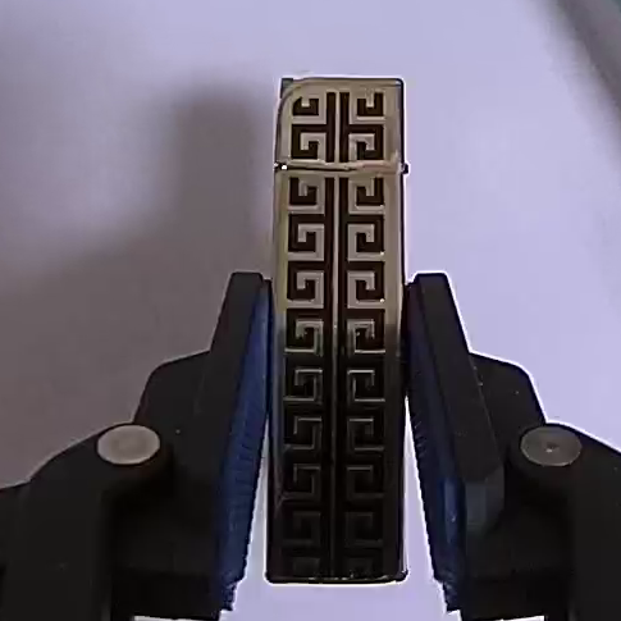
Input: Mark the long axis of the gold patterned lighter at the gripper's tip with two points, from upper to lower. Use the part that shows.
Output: <339, 77> and <331, 584>
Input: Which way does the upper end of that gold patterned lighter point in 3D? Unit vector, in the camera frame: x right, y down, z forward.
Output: (0.02, -1.00, 0.08)
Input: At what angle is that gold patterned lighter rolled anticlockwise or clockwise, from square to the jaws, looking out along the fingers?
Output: 1° clockwise
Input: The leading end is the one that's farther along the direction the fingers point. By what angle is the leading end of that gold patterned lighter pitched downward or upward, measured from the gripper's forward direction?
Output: 54° upward
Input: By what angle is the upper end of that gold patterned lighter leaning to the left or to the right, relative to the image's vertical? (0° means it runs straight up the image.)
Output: 1° to the right
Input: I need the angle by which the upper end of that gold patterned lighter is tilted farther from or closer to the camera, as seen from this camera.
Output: 4° farther from the camera
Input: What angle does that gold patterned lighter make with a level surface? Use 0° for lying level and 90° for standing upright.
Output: 7°
